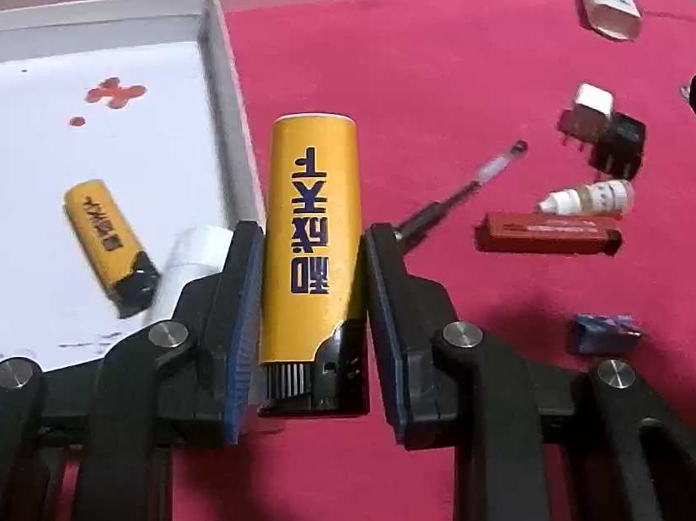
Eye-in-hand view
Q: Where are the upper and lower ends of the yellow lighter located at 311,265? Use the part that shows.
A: 311,114 and 310,415
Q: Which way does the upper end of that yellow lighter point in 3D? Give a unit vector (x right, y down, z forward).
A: x=-0.03, y=-0.95, z=0.32
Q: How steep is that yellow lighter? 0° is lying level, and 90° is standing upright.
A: 16°
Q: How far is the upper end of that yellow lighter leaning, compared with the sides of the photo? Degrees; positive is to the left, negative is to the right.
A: 0
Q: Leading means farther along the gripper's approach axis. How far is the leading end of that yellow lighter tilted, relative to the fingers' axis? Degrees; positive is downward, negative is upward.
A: -40
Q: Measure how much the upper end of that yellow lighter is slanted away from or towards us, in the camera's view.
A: 20° away
